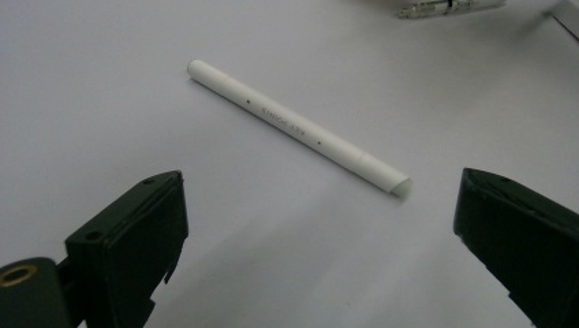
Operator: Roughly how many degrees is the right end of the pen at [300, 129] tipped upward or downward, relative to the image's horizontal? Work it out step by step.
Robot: Ends: right [409, 191]; left [188, 65]
Result: 30 degrees down.
